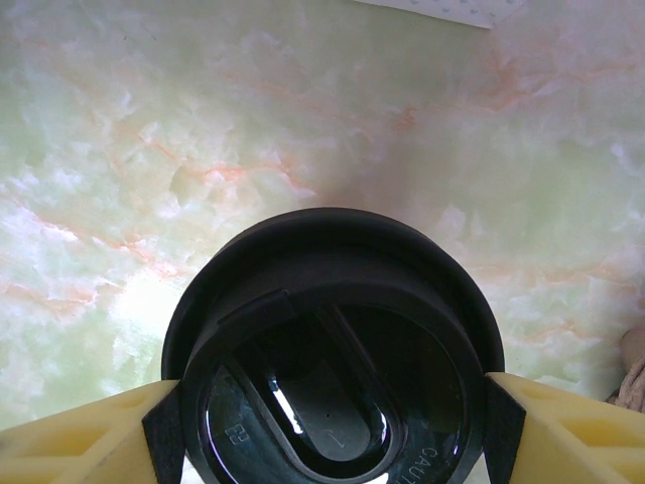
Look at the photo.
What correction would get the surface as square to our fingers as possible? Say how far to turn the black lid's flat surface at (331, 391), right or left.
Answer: Turn it 1° right
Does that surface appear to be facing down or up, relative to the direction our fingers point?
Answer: Up
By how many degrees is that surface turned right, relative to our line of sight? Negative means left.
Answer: 0
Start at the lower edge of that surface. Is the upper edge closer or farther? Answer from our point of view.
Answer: Closer
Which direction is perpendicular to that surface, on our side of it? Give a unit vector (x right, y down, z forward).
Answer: [-0.02, 0.26, -0.97]
